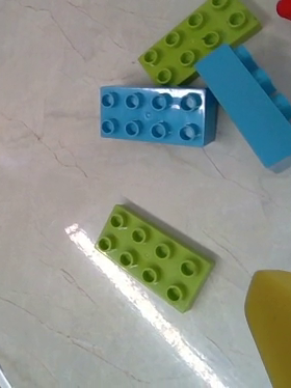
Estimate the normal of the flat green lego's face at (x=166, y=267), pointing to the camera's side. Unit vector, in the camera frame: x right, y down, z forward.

[-0.37, -0.08, -0.92]

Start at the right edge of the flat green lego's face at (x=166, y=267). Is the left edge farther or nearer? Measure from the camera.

farther

